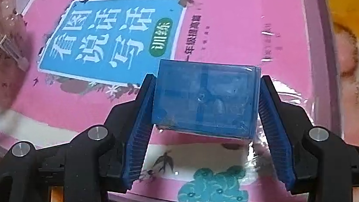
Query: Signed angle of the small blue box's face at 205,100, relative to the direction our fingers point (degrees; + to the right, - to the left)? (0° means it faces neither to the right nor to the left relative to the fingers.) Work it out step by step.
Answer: Normal (right, down, forward): (-0.25, -0.13, -0.96)
Fingers: (0.09, -0.54, 0.83)
Result: -12
